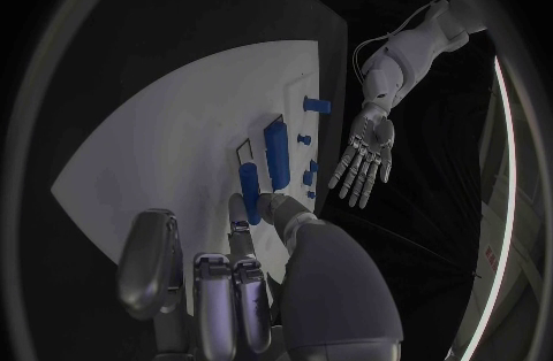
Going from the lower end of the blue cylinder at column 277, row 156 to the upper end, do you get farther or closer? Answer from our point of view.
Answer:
Closer.
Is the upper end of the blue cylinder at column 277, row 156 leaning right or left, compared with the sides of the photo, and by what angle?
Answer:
5° left.
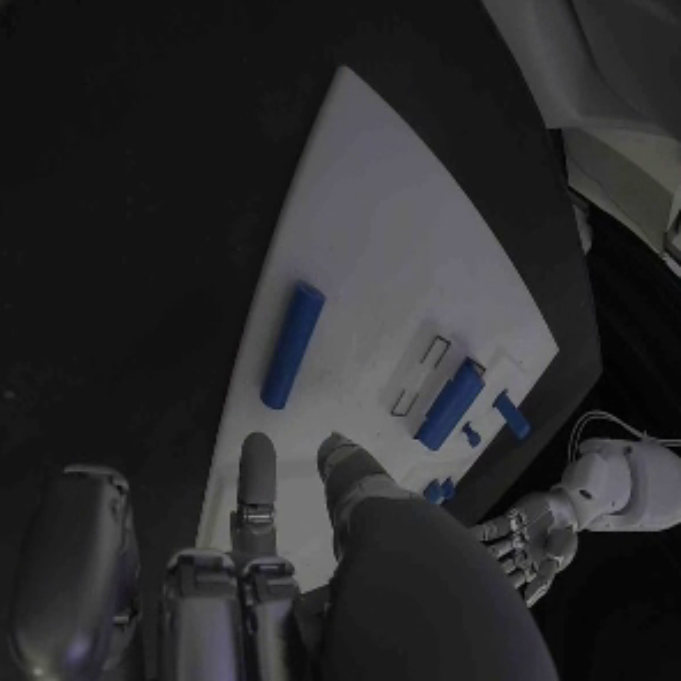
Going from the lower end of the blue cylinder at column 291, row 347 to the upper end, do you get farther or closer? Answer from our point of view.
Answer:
Closer.
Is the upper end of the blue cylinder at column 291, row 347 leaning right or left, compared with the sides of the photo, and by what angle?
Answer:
19° right.
